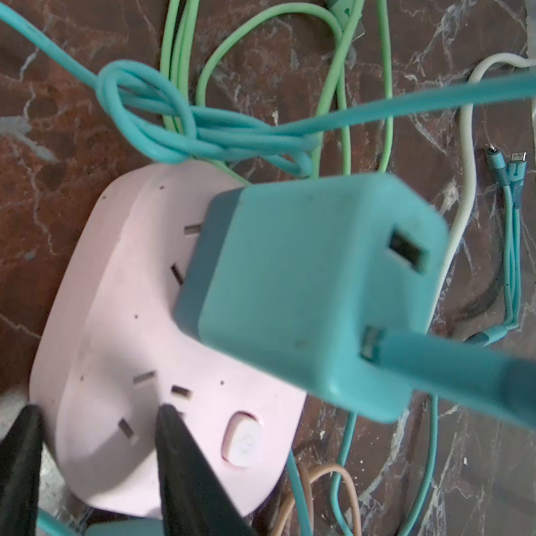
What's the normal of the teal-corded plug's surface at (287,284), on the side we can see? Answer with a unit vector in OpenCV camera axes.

[-0.58, -0.31, -0.75]

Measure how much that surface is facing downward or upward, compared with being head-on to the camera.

Up by 20 deg.

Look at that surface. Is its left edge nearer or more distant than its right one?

More distant.

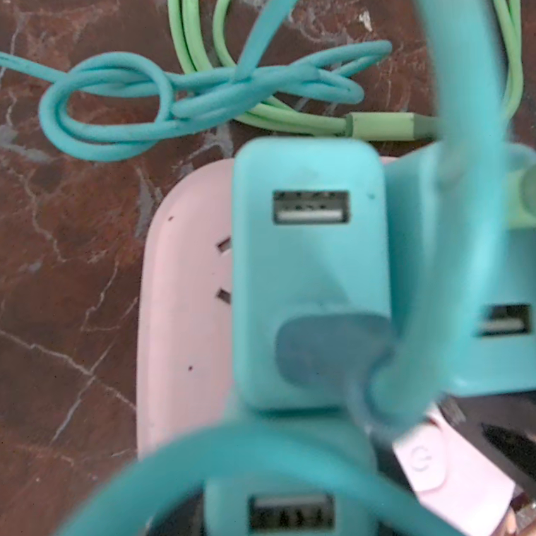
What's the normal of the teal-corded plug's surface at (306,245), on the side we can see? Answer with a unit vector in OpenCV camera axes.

[0.06, -0.02, -1.00]

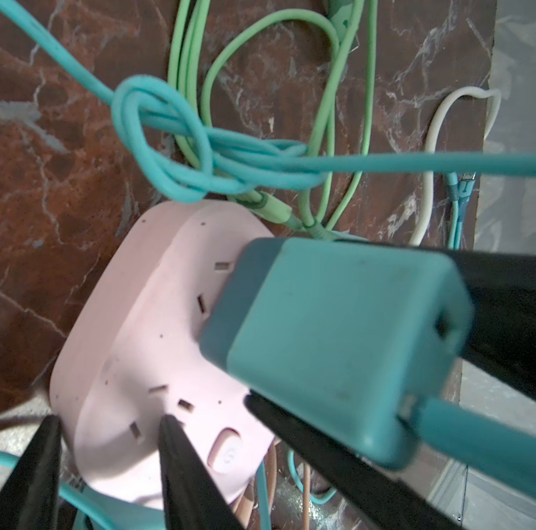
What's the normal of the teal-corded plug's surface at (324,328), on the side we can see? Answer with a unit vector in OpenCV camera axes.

[-0.44, -0.48, -0.76]

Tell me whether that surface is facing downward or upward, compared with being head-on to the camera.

Up.

